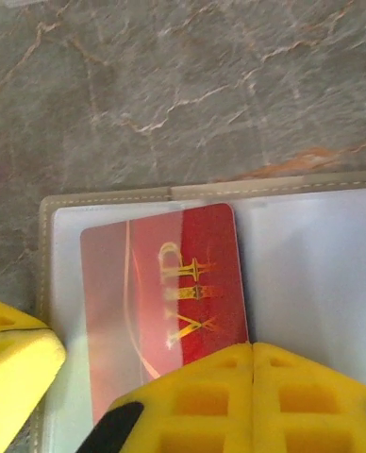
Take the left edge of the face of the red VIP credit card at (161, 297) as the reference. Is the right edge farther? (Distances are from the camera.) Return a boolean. false
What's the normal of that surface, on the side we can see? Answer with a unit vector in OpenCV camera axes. [-0.63, -0.07, -0.77]
